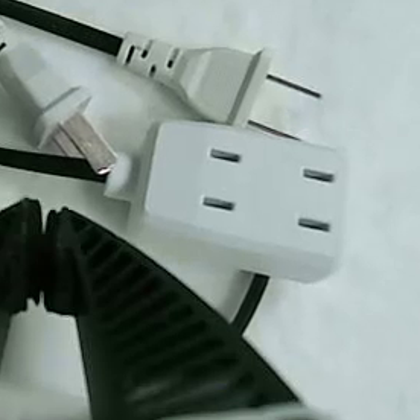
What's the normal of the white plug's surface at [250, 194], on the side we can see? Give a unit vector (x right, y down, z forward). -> [0.23, -0.29, -0.93]
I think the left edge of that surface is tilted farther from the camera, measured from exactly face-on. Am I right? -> no
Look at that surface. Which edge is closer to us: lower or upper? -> lower
